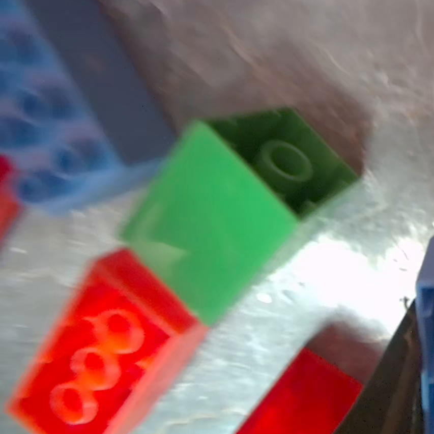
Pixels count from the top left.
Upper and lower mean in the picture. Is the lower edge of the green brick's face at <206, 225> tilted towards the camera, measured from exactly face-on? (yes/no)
no

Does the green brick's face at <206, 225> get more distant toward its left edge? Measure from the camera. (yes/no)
yes

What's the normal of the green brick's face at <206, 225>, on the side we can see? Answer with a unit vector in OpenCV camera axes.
(-0.68, 0.31, -0.66)

